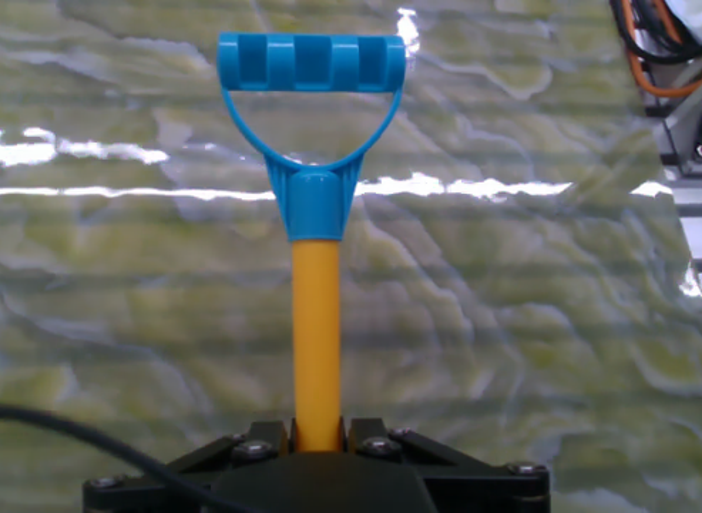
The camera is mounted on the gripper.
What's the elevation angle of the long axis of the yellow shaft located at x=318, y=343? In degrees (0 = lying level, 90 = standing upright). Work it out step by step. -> Ends: lower x=321, y=451; upper x=314, y=241
Axis, upper to lower (right, down, forward): (0.04, 1.00, -0.05)
Up: (0.19, -0.40, -0.90)
Result: 20 degrees
